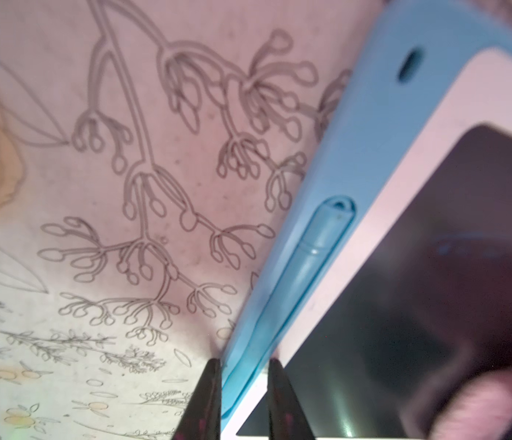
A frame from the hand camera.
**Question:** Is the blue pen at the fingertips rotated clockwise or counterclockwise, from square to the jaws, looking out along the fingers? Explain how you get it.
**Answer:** Ends: lower (221, 412); upper (344, 196)
Axis, upper to lower (right, down, forward): [-0.32, 0.80, 0.51]
Fingers: [-0.01, -0.43, 0.90]
Result: clockwise

